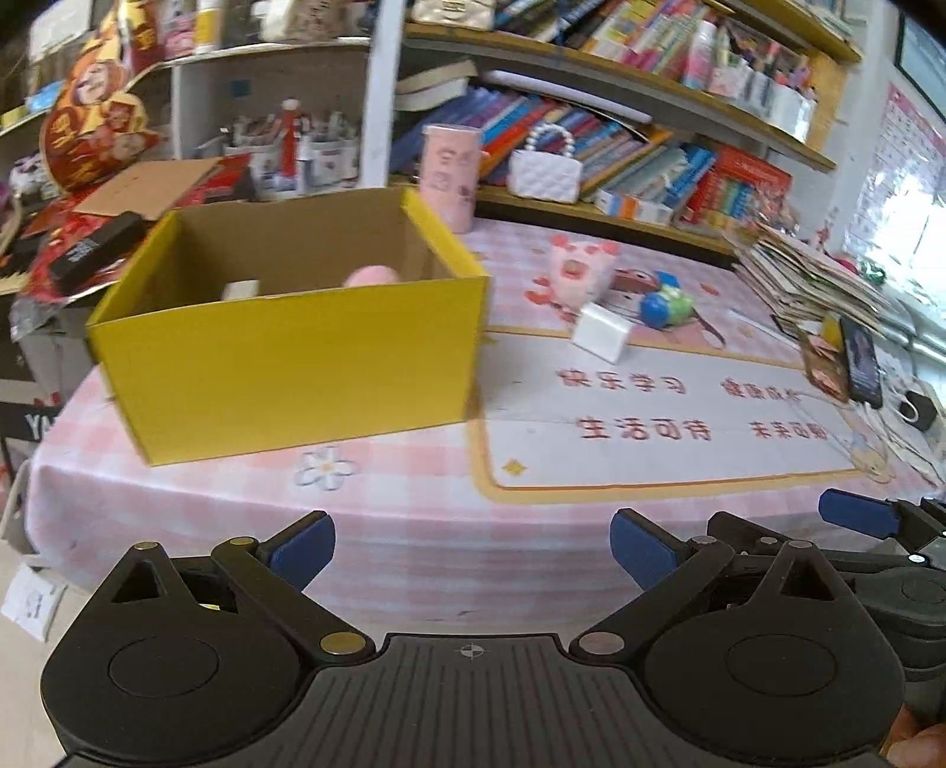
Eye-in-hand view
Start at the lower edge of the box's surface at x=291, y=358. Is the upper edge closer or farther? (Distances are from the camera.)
closer
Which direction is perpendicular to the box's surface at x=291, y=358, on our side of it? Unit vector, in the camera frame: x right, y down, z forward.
x=0.34, y=0.64, z=-0.69
